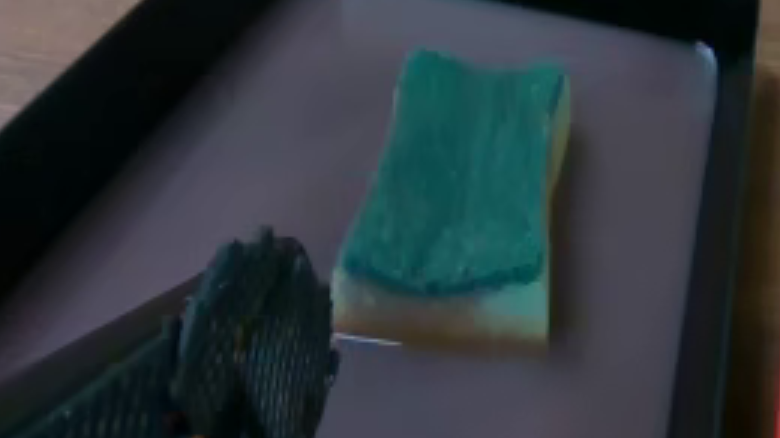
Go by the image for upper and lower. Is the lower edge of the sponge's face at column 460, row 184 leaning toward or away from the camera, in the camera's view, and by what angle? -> toward the camera by 42°
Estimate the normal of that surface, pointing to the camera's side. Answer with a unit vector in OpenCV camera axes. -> [-0.07, -0.65, -0.76]
